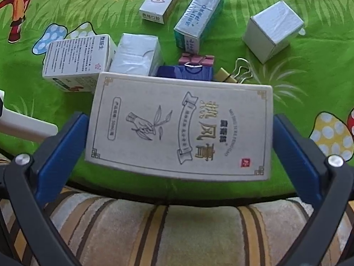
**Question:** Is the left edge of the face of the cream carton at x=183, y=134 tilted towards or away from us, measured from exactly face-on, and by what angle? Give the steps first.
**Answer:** Normal (right, down, forward): (-0.06, -0.09, -0.99)
Result: 2° away.

